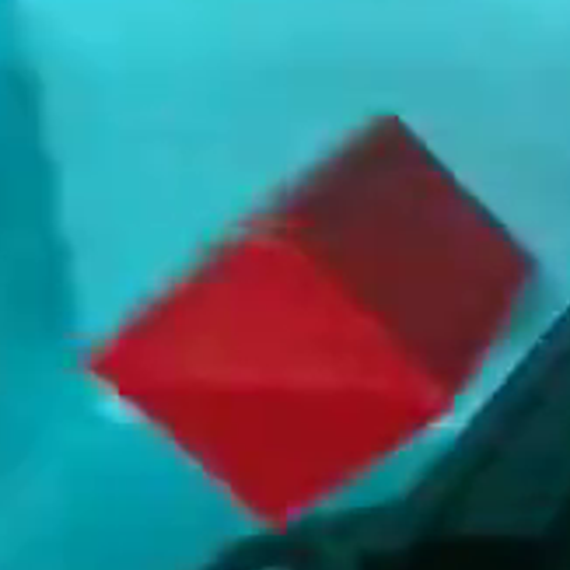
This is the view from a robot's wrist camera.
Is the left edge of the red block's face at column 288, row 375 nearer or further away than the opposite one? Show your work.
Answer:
Normal (right, down, forward): (-0.43, 0.47, -0.77)
Result: Further away
